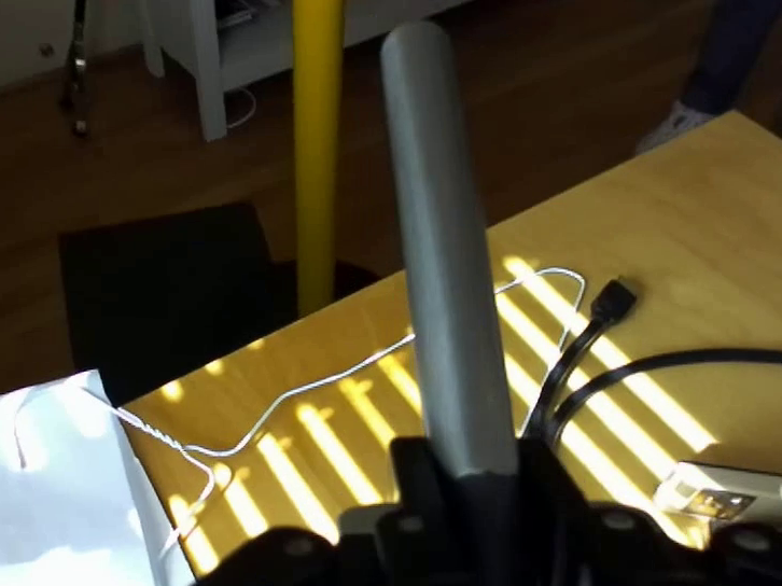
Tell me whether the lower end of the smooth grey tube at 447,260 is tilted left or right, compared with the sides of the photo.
right
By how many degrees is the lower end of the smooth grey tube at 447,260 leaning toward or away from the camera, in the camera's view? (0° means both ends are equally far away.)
toward by 25°
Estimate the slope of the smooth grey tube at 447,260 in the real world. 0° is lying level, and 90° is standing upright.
22°
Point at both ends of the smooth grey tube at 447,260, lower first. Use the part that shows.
483,478 and 407,24
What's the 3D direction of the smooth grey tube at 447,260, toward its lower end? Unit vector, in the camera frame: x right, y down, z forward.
(0.14, 0.92, -0.36)
